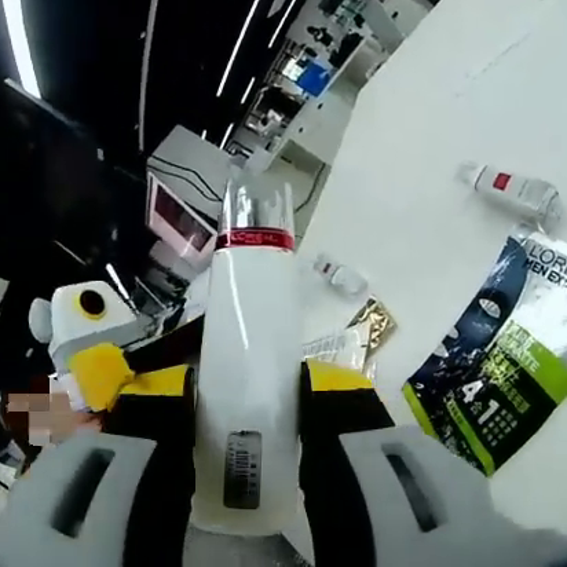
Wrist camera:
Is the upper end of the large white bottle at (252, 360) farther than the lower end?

yep

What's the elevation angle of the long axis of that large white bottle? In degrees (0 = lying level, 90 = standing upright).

21°

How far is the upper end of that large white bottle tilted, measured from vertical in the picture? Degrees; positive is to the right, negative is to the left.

2

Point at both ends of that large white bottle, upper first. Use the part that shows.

(255, 179) and (245, 534)

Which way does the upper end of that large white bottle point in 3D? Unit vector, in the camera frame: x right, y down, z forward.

x=-0.03, y=-0.92, z=0.39

